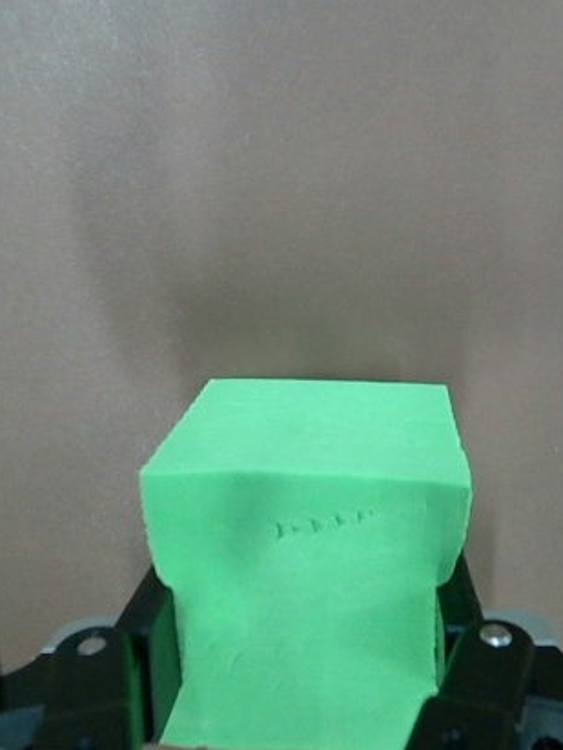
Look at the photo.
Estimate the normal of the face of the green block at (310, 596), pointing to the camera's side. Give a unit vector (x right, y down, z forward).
[-0.07, 0.26, -0.96]
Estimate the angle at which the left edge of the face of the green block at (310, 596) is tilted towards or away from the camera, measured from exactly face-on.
2° away from the camera
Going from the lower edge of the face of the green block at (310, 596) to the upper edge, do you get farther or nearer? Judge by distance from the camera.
nearer
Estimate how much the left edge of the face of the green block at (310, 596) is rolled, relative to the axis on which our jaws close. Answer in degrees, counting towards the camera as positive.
1
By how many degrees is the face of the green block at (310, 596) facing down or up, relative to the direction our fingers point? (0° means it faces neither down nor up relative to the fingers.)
3° down
